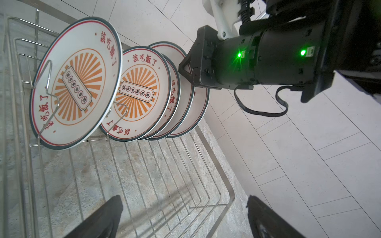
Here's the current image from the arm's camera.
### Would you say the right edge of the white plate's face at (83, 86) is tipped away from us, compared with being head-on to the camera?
no

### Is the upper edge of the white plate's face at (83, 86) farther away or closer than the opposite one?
farther away

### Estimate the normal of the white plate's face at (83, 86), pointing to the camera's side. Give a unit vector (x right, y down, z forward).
x=-0.29, y=-0.22, z=-0.93

